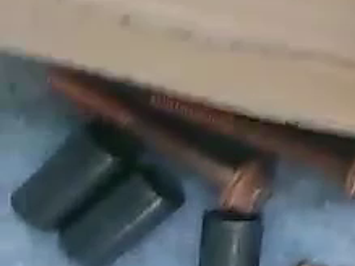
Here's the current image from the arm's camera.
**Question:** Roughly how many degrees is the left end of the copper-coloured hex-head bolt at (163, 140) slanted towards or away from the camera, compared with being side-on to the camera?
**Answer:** 22 degrees away

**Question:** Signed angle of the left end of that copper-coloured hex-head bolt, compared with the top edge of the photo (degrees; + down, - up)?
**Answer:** -30

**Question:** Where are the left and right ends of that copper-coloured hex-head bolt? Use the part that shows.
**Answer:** (50, 72) and (266, 199)

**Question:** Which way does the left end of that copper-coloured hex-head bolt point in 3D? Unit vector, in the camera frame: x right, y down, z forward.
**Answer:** (-0.78, -0.51, 0.36)

